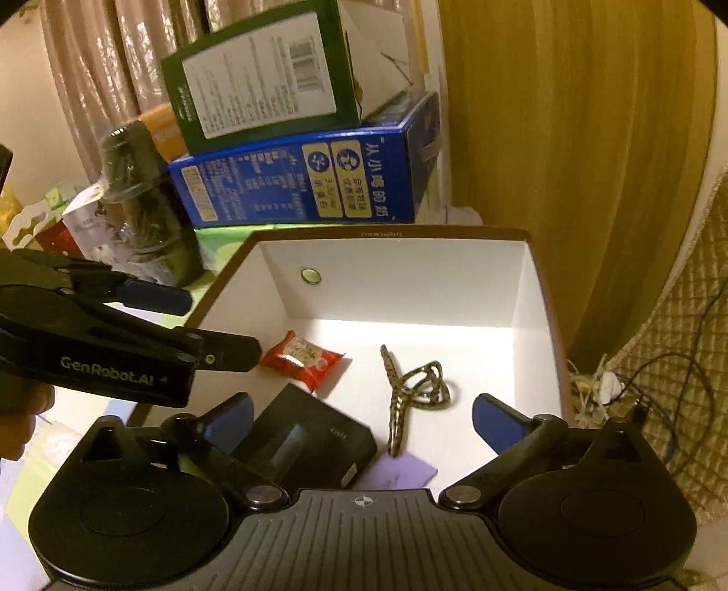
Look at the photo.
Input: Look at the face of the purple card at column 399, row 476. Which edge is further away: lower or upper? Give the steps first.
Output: Normal (right, down, forward): x=0.11, y=-0.82, z=-0.56
Result: the upper edge
